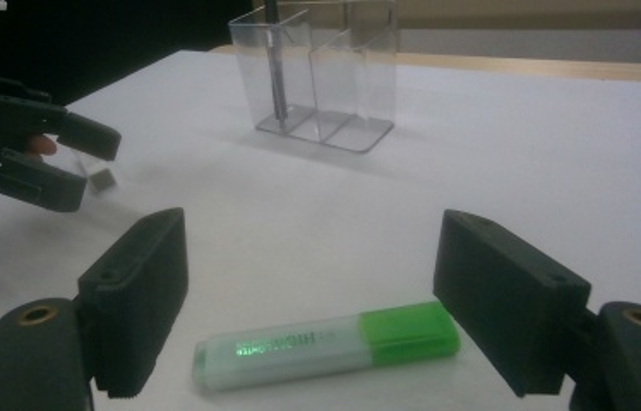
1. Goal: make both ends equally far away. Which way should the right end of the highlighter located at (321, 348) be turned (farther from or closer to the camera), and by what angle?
0 deg
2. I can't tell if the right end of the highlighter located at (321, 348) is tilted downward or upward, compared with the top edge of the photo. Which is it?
up
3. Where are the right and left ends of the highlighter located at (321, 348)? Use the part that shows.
(454, 325) and (192, 370)
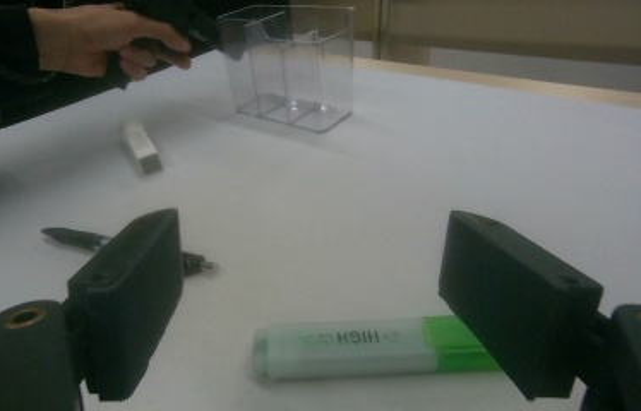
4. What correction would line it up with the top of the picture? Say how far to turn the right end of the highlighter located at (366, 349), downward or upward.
turn it down by 3 deg
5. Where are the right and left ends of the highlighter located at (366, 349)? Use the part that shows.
(492, 343) and (254, 355)
